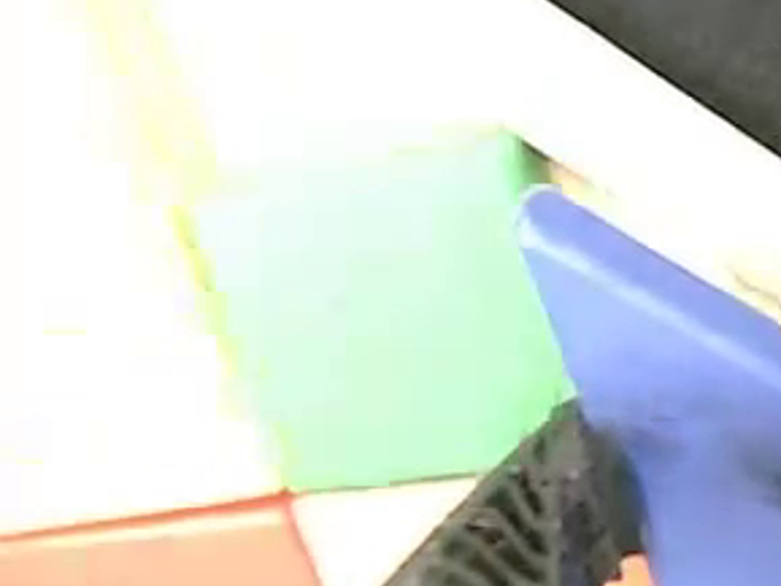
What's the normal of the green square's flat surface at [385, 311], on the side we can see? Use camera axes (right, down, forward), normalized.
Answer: x=-0.35, y=0.38, z=-0.86
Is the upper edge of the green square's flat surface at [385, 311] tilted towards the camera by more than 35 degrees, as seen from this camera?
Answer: no
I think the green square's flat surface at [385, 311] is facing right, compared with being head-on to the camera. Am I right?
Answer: no
